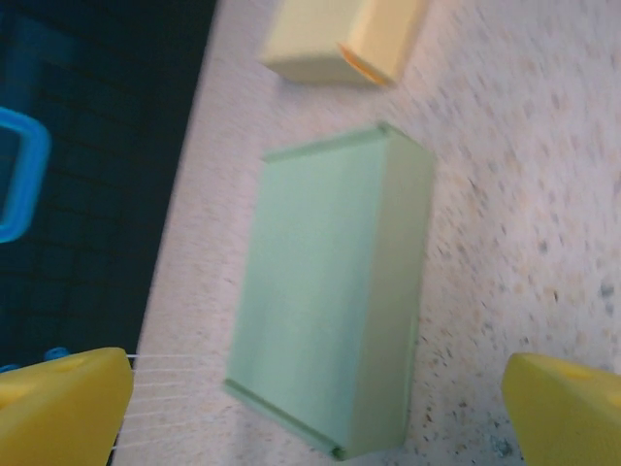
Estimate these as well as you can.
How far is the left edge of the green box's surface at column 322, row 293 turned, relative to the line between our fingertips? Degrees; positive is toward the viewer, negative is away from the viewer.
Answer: -46
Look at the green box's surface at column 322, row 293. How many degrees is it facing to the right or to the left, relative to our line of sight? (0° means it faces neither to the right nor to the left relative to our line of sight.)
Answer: left by 45 degrees
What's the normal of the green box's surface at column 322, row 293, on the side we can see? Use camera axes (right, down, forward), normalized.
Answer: [-0.73, -0.20, -0.65]
